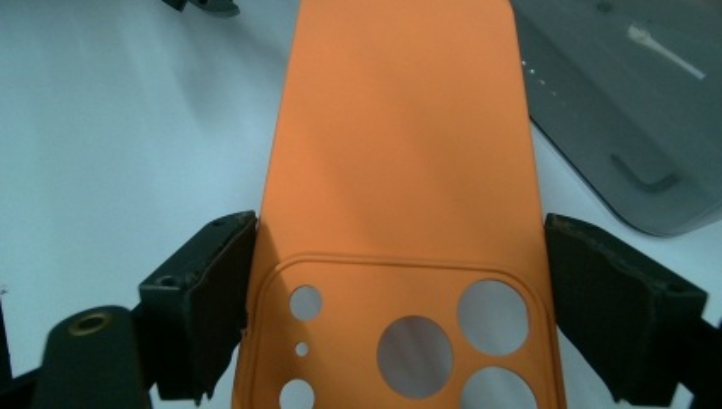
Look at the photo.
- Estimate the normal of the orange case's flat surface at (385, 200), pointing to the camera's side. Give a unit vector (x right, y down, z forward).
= x=0.00, y=-0.37, z=-0.93
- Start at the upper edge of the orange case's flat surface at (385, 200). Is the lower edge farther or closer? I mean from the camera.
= Closer
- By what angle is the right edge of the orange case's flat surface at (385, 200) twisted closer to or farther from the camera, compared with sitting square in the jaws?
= 1 degree closer
